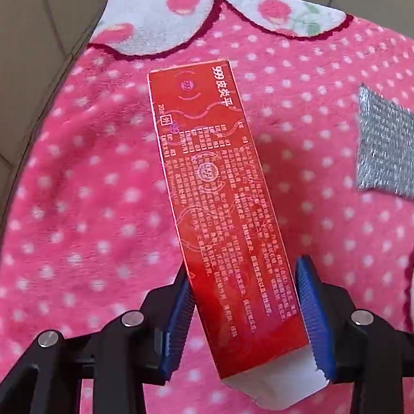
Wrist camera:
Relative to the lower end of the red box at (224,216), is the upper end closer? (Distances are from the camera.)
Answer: No
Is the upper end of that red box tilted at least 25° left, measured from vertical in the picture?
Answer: No
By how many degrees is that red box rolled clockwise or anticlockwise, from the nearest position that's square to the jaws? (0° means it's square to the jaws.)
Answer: 17° anticlockwise
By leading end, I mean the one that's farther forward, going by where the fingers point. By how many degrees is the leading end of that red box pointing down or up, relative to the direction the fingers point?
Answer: 64° up
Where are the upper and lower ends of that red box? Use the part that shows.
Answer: (187,63) and (266,368)
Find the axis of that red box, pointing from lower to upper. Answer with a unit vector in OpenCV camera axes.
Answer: (-0.24, -0.96, 0.16)
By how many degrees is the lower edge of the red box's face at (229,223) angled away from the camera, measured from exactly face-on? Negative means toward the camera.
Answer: -7
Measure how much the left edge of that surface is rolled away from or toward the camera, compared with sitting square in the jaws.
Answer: 10° toward the camera
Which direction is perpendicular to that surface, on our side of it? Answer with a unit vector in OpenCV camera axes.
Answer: (0.04, -0.17, -0.98)
